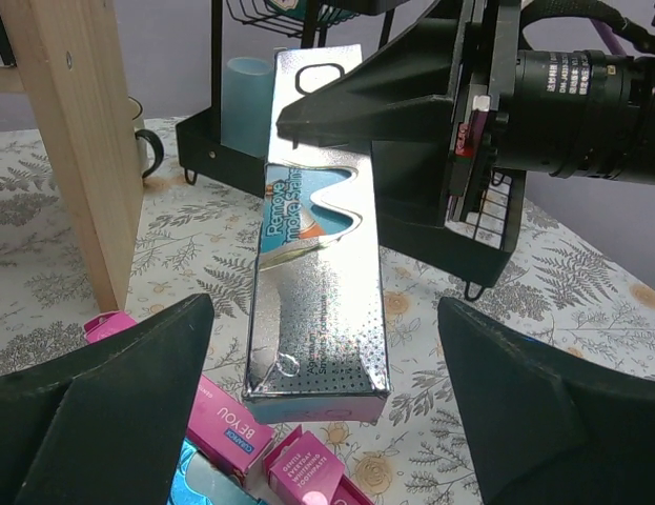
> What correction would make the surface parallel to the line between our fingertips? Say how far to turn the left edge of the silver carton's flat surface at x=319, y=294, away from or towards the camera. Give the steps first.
Normal (right, down, forward): x=-0.08, y=-0.56, z=-0.82
Line between the fingertips: x=1.00, y=0.00, z=-0.01
Result: Turn it towards the camera by 5 degrees
